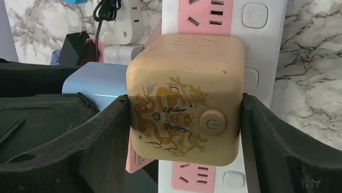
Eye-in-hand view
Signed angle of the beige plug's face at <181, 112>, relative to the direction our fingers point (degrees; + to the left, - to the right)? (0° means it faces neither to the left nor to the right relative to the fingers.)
11
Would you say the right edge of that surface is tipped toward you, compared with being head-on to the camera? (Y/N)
Y
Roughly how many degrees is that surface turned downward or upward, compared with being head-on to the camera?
26° downward.
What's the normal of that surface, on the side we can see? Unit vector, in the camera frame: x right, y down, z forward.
(-0.26, 0.38, -0.89)
